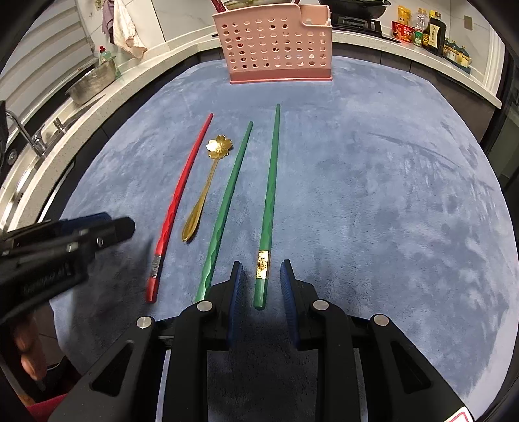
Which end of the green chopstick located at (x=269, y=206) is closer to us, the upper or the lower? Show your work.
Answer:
Ends: lower (x=258, y=310); upper (x=278, y=103)
Axis, upper to lower (right, down, forward): (-0.11, 0.84, -0.53)
Result: lower
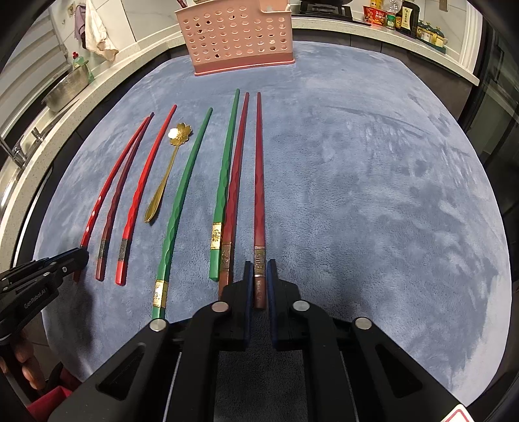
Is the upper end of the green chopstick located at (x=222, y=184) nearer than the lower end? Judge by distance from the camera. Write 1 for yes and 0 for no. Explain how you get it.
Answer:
Ends: upper (x=238, y=89); lower (x=213, y=280)
Axis, lower to upper (right, down, forward): (0.00, -0.86, 0.51)
Result: 0
